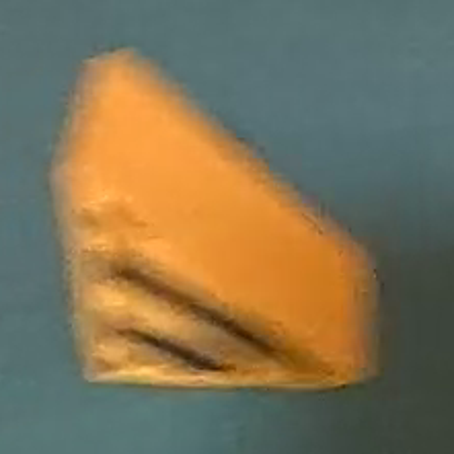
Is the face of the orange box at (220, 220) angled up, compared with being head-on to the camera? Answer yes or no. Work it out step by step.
Normal (right, down, forward): x=0.70, y=-0.46, z=-0.54
Result: yes
